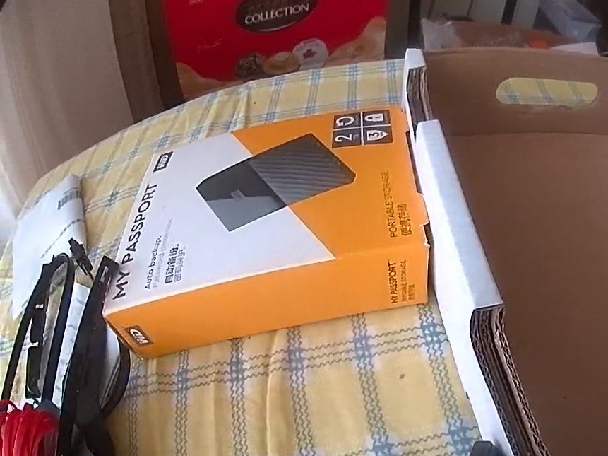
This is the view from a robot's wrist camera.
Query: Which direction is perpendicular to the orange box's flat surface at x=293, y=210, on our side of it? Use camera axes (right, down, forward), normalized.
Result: [-0.18, -0.69, -0.70]
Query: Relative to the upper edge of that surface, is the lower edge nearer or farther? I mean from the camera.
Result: Nearer
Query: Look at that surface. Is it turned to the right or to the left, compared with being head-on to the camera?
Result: Left
